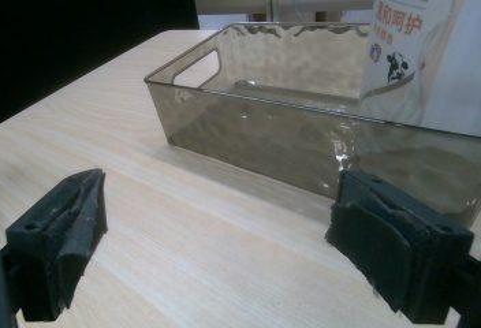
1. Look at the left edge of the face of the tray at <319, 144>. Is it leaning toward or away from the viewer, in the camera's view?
Away.
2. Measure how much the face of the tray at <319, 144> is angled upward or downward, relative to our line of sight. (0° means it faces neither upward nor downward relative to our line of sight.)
41 degrees down.
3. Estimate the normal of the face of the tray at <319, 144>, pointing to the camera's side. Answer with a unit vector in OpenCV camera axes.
x=-0.53, y=0.64, z=-0.55
